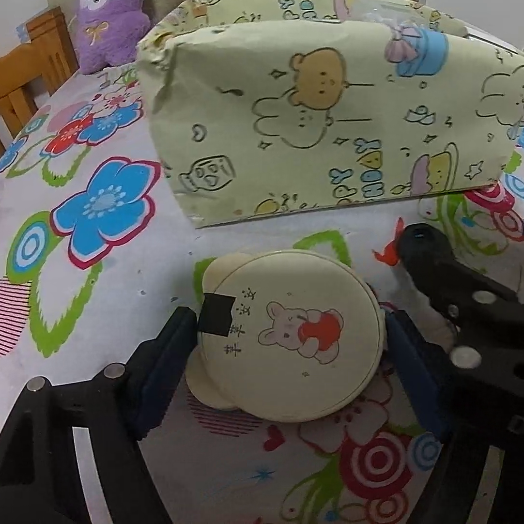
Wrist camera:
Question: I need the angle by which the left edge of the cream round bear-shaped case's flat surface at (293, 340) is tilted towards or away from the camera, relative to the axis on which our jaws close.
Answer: away by 1°

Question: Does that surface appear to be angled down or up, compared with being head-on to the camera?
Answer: up

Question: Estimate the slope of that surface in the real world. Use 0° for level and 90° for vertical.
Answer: 1°

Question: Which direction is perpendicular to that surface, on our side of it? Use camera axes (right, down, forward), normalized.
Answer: x=-0.08, y=-0.53, z=-0.85

